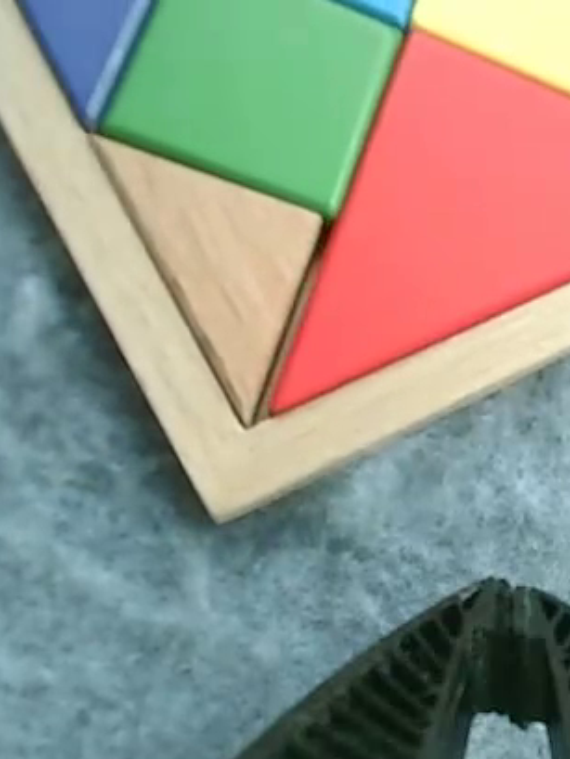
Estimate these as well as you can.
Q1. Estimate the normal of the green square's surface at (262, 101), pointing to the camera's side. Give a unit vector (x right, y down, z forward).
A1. x=-0.07, y=-0.22, z=-0.97

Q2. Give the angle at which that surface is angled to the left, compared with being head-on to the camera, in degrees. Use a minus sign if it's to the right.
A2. 4

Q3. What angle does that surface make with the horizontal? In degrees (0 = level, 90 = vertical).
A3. 2°

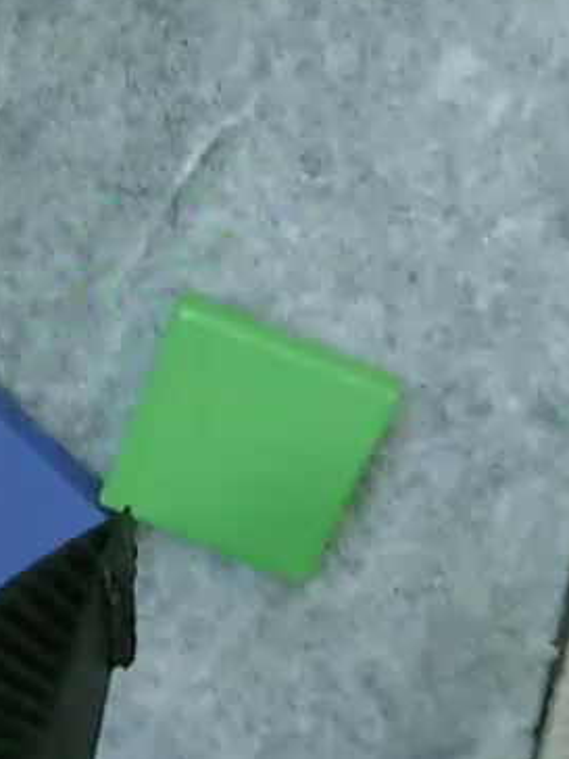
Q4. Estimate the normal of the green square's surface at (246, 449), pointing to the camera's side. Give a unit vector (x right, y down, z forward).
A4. x=-0.01, y=0.31, z=-0.95

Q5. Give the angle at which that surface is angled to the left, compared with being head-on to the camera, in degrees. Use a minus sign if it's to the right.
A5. 3

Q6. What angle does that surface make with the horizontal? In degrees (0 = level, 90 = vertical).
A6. 2°

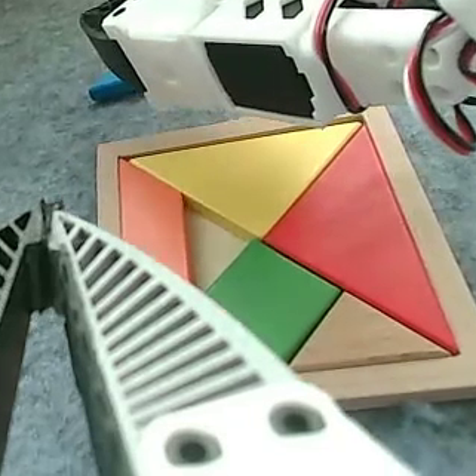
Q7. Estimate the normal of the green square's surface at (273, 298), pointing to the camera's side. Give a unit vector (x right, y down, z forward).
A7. x=-0.08, y=-0.56, z=-0.82

